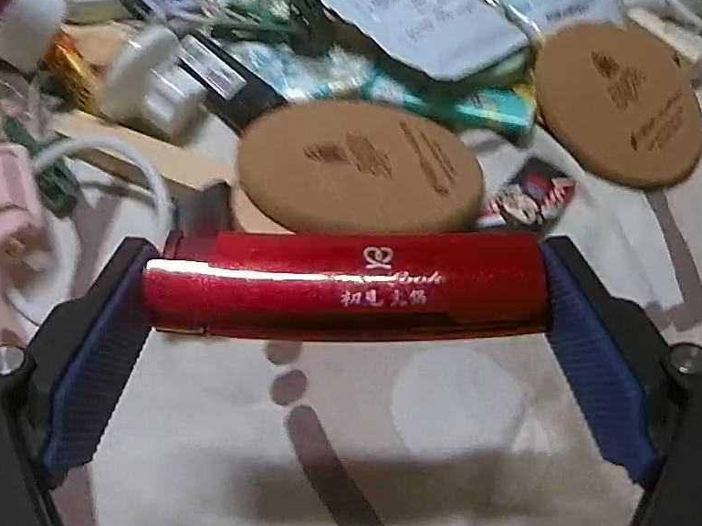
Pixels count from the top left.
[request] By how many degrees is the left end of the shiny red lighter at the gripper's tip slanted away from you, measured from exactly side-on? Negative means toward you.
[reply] 0
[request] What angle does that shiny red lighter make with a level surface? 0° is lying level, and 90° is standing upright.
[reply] 1°
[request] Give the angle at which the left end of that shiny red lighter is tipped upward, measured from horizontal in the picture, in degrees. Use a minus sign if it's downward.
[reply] 0
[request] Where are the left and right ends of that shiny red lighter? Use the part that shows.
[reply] (143, 279) and (546, 282)
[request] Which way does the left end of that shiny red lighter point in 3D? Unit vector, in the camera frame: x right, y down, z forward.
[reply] (-1.00, -0.01, -0.01)
